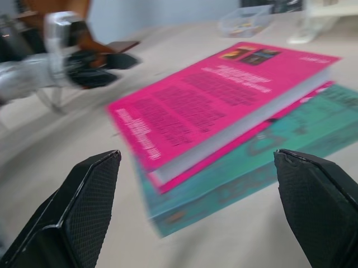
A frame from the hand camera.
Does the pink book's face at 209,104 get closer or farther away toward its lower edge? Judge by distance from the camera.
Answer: closer
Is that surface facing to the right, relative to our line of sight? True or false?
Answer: false
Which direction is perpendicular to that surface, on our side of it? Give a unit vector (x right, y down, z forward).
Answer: (-0.25, -0.76, -0.60)
